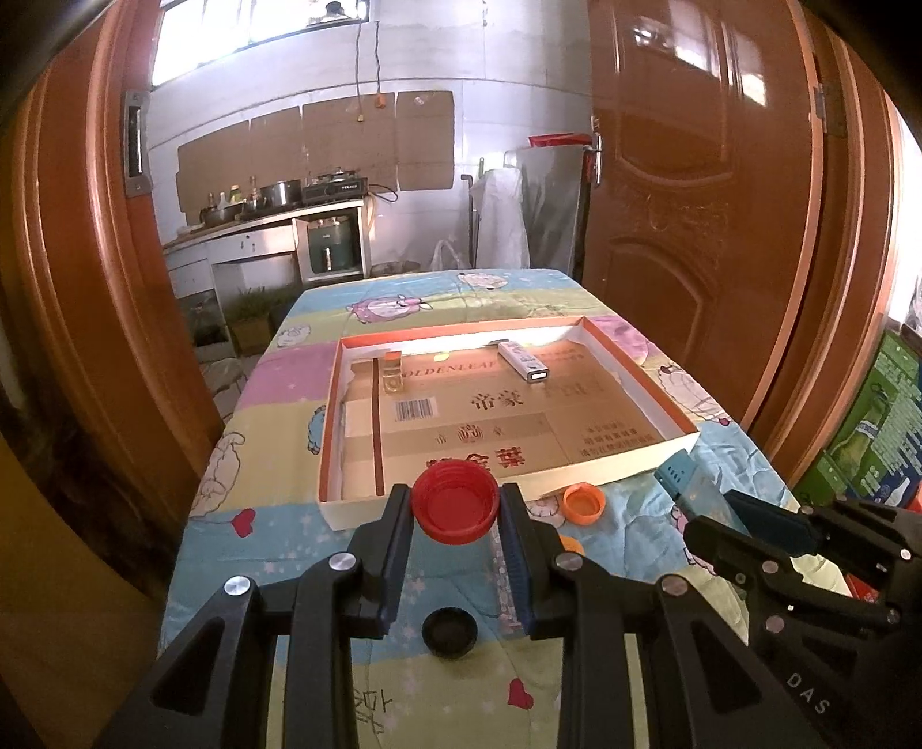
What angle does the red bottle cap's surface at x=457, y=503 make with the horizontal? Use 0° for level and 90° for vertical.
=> 23 degrees
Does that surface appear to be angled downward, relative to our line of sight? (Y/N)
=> N
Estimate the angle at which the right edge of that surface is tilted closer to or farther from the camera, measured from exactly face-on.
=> 0 degrees
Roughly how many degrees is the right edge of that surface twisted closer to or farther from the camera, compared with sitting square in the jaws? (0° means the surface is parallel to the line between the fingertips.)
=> 0 degrees
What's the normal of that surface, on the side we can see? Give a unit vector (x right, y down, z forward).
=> x=0.02, y=-0.54, z=-0.84
